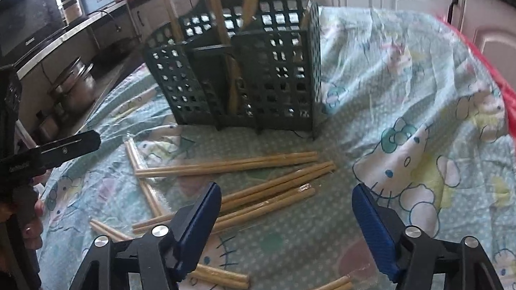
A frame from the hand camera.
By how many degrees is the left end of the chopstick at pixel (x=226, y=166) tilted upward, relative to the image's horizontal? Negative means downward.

-6

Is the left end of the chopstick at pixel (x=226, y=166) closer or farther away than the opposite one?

Farther away

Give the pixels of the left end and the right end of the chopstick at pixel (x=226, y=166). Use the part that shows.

(x=135, y=173) and (x=318, y=155)

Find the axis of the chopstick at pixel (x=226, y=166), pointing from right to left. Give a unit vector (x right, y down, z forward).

x=-0.98, y=0.12, z=0.17

